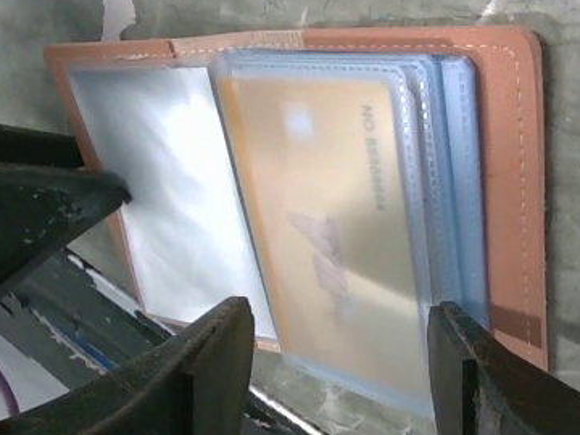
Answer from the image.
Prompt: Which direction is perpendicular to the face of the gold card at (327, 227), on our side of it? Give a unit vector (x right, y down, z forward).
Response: (-0.65, 0.42, -0.64)

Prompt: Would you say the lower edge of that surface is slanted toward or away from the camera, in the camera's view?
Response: away

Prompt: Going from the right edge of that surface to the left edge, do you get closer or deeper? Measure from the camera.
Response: deeper

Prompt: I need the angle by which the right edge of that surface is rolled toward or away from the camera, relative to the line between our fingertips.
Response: toward by 34°

